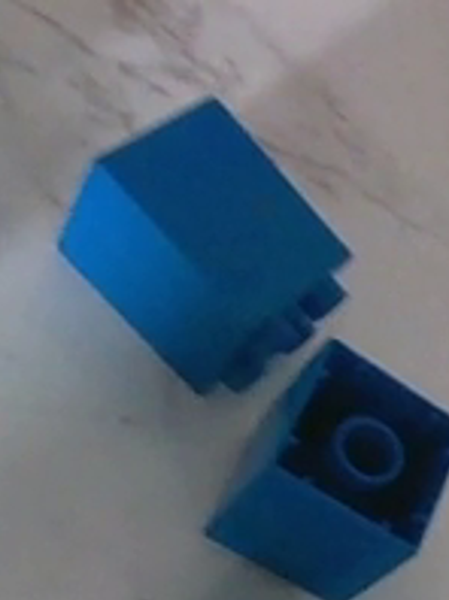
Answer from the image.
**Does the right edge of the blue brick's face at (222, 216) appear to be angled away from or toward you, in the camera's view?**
away from me

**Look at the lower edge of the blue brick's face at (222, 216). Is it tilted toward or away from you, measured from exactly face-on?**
toward me

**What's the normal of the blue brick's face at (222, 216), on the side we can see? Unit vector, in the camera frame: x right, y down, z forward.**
(0.32, -0.46, -0.83)

